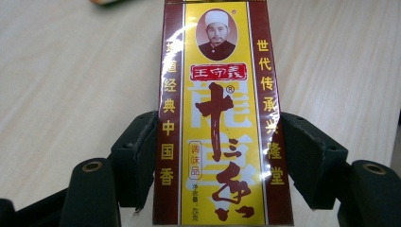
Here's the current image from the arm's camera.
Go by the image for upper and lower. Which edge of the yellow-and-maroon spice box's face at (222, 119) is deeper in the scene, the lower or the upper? upper
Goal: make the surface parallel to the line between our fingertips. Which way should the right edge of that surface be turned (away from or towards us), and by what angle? turn it away from us by 5°
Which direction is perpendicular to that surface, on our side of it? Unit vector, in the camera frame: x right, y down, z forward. (-0.08, -0.29, -0.95)
